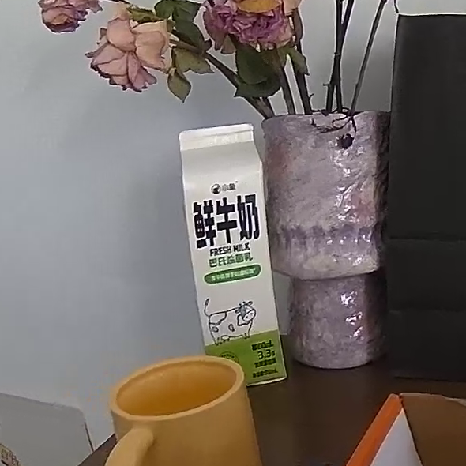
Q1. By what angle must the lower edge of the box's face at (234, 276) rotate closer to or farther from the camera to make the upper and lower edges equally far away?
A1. turn it 11° closer to the camera

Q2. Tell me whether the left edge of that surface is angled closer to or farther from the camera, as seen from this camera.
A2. closer to the camera

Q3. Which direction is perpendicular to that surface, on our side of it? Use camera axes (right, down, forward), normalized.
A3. [0.14, 0.12, -0.98]

